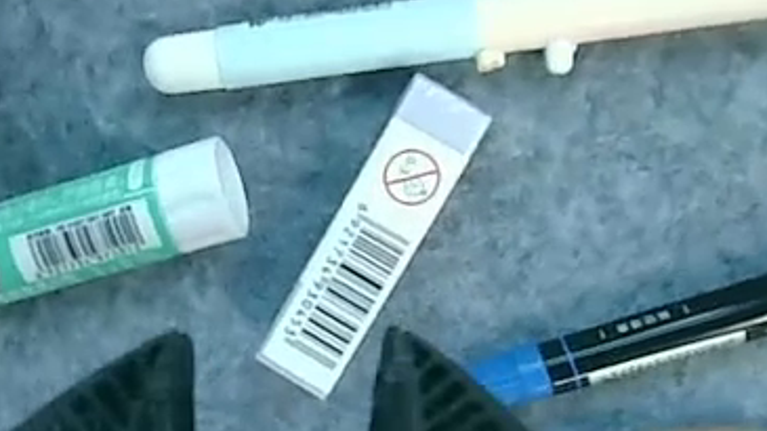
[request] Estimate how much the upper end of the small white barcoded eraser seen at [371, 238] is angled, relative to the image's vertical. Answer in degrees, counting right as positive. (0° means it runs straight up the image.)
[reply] 31
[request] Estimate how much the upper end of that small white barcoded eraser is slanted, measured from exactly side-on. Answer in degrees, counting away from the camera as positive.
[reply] -8
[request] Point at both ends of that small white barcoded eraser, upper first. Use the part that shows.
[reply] [457, 96] and [285, 379]
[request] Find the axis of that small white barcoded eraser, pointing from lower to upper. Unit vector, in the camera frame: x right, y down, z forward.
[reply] (0.51, -0.85, -0.11)
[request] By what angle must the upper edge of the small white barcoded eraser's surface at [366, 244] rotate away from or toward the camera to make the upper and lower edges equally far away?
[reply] Turn it away from the camera by 8°.
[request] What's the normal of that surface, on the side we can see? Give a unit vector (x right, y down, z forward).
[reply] (-0.03, 0.11, -0.99)
